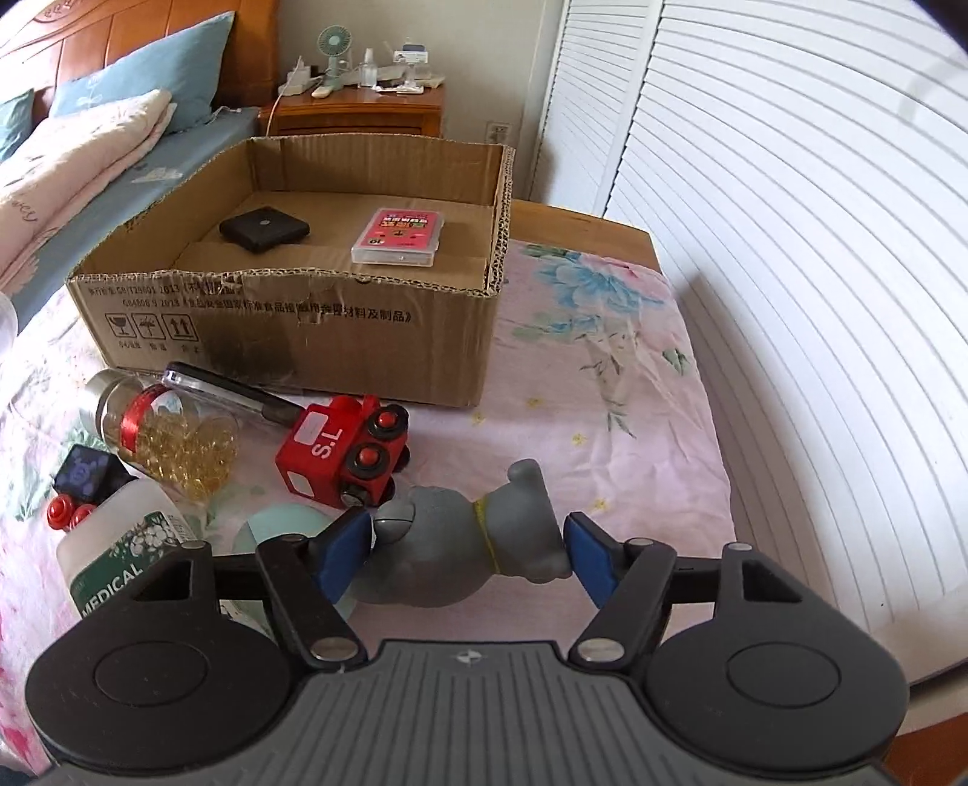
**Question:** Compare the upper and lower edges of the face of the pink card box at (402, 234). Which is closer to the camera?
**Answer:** Lower

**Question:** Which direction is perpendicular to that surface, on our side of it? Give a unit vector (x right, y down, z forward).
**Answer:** (0.12, -0.74, -0.66)

